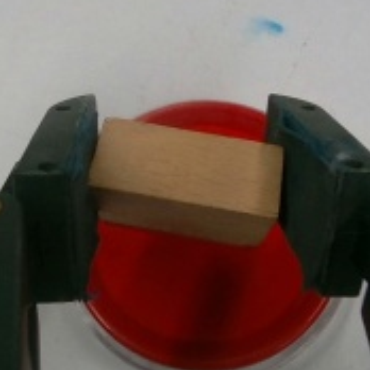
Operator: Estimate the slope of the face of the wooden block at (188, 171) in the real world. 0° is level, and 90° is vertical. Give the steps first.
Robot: Normal (right, down, forward): [0.12, -0.32, -0.94]
Up: [-0.05, -0.37, -0.93]
Result: 10°
